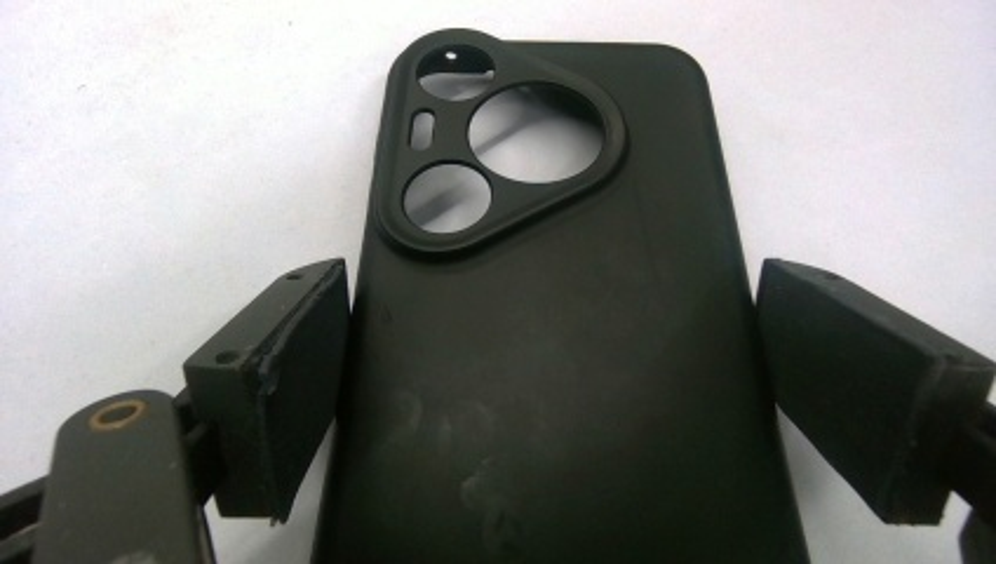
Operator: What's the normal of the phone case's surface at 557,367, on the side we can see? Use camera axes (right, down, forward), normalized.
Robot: x=-0.02, y=-0.40, z=-0.92
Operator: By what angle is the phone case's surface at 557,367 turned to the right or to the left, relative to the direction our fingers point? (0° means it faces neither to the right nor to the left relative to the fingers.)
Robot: 1° to the left
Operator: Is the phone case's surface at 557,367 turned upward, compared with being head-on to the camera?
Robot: Yes
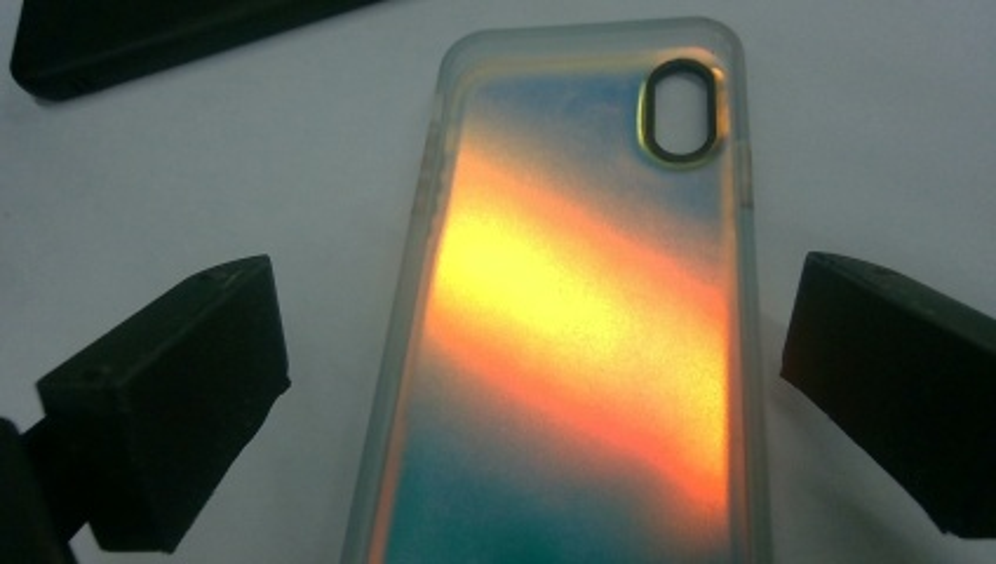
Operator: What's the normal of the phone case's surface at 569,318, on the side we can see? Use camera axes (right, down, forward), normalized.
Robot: x=-0.16, y=-0.37, z=-0.92
